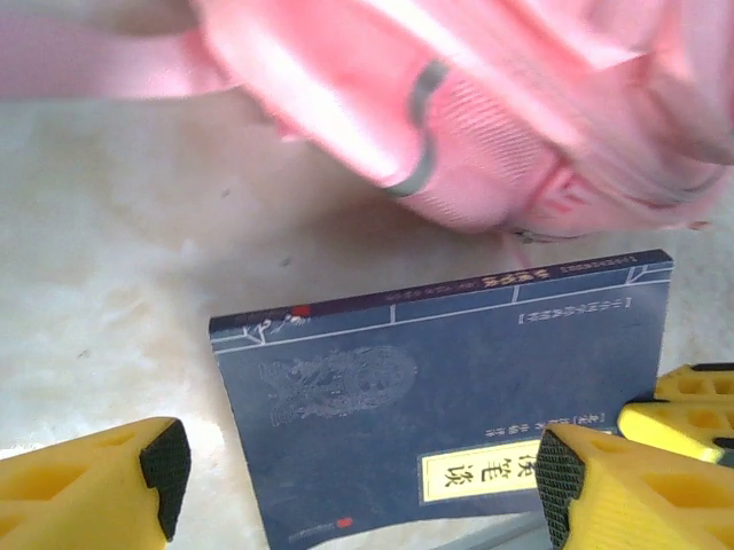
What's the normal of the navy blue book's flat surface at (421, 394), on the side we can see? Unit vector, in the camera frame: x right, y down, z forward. x=0.16, y=0.41, z=-0.90
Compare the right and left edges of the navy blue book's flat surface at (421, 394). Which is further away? right
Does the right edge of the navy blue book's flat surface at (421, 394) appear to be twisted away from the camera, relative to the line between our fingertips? yes
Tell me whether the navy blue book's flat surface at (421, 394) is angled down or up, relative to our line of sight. down
